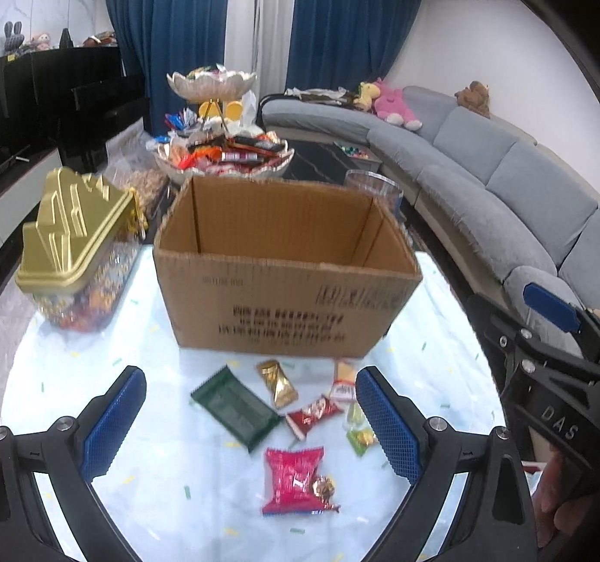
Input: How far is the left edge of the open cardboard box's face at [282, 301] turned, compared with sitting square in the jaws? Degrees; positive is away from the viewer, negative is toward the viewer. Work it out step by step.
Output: Normal (right, down, forward): x=0.05, y=0.73, z=-0.68
Line between the fingertips: x=0.98, y=0.01, z=0.20
Result: 4
